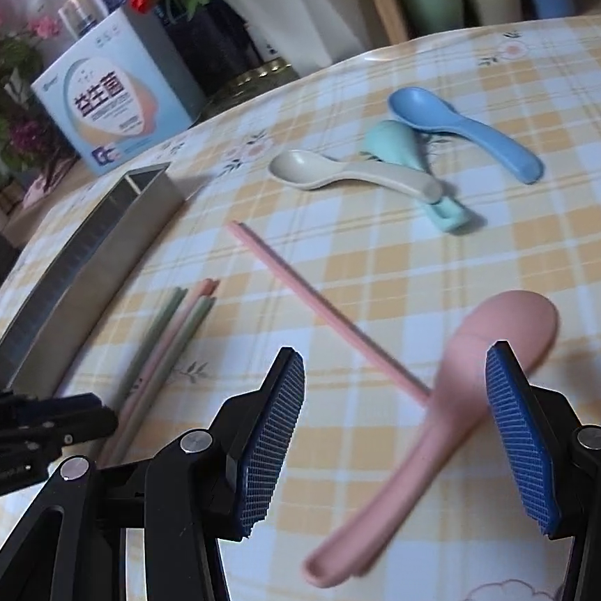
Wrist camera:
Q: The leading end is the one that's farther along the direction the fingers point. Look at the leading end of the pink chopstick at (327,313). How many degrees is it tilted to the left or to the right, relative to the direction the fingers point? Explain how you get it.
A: Ends: left (231,220); right (428,401)
Axis, right to left (right, down, forward): [-0.49, -0.48, 0.73]
Fingers: [0.20, -0.36, 0.91]
Result: 41° to the left
